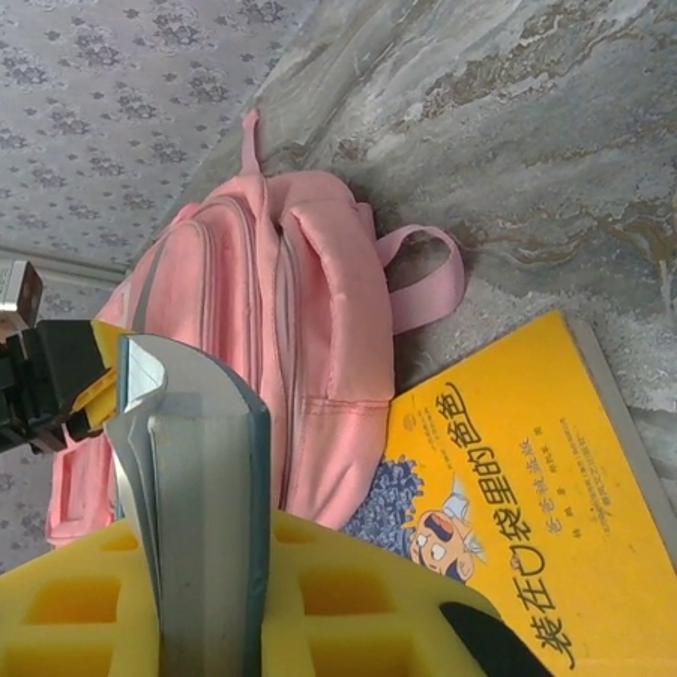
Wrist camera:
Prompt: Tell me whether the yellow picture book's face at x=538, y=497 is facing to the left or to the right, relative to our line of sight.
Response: Left

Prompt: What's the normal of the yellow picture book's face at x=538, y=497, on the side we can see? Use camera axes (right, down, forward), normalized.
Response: [-0.79, -0.12, -0.61]

